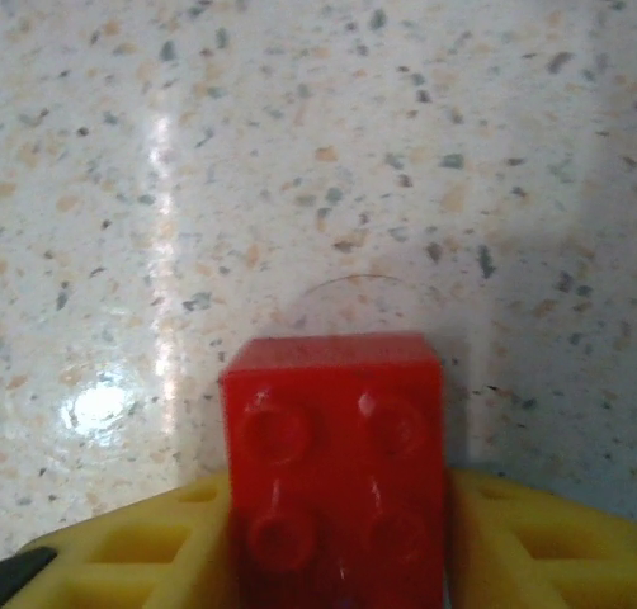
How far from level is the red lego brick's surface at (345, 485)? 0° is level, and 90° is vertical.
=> 2°
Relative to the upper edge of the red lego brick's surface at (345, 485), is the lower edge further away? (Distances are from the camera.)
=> Yes
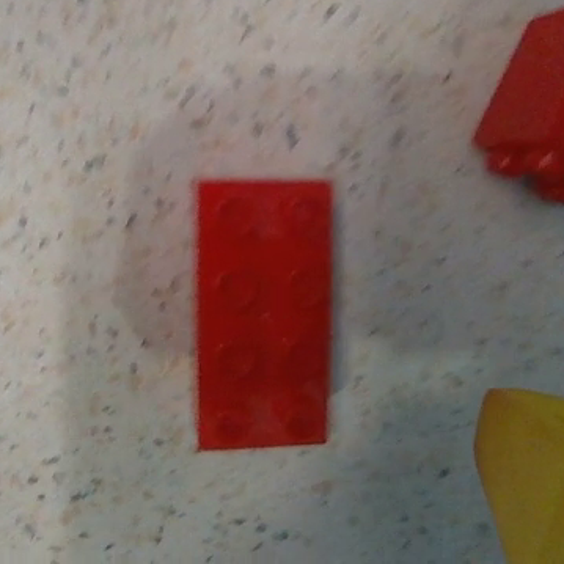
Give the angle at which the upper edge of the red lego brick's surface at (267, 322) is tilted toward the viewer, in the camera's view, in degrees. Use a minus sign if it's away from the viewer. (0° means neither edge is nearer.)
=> 11
